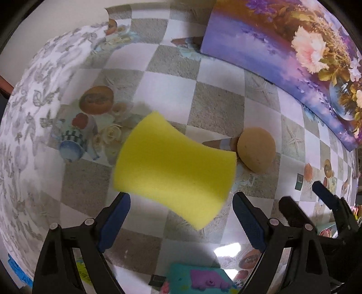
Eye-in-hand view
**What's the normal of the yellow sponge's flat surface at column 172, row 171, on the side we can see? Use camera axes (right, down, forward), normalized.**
(0.10, -0.13, -0.99)

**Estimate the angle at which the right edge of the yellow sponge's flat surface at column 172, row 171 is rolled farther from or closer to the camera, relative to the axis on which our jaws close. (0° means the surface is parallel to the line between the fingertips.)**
farther from the camera by 5 deg

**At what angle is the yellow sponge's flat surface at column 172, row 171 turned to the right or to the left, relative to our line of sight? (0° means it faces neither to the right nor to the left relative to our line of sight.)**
to the right by 2 deg

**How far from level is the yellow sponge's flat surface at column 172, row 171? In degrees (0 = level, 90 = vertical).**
3 deg

